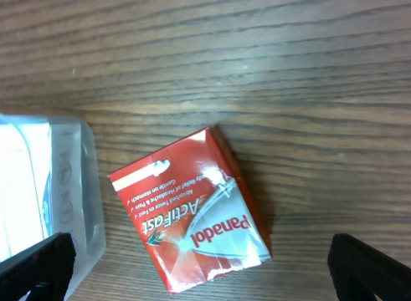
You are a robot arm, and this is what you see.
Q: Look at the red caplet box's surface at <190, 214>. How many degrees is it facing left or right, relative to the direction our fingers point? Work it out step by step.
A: Normal (right, down, forward): (-0.15, 0.09, -0.98)
Fingers: (-0.02, -0.42, 0.91)
Result: 11 deg left.
